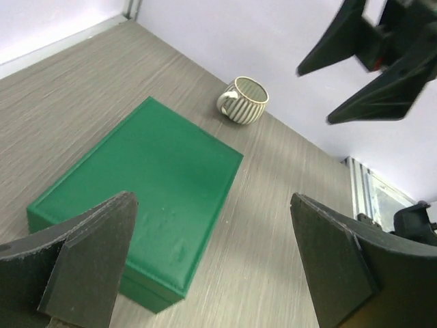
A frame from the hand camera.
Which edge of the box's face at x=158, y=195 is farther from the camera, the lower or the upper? Upper.
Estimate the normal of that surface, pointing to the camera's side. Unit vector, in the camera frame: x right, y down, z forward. x=0.45, y=-0.56, z=-0.69
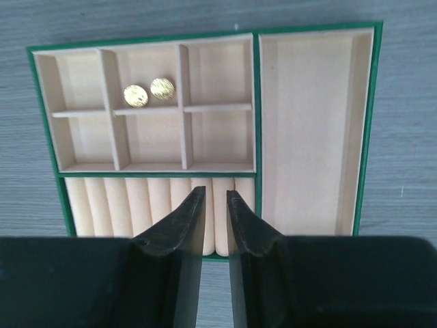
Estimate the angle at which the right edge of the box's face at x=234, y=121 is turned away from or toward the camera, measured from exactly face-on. 3° toward.
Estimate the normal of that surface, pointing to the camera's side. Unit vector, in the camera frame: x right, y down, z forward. x=-0.11, y=0.27, z=-0.96
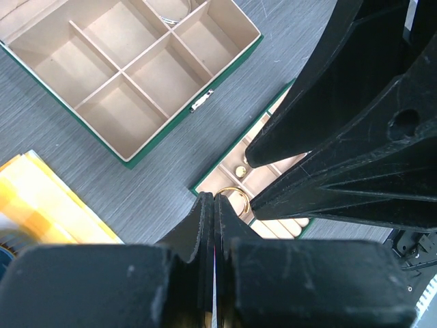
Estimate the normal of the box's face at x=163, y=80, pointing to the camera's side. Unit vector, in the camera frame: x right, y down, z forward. x=0.23, y=-0.06, z=-0.97
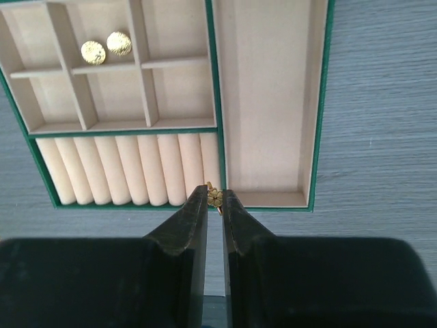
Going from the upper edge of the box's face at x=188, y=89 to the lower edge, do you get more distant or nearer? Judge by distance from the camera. More distant.
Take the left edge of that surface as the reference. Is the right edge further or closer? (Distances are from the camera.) Closer.
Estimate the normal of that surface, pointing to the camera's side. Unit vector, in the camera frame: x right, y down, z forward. x=-0.09, y=0.46, z=-0.89
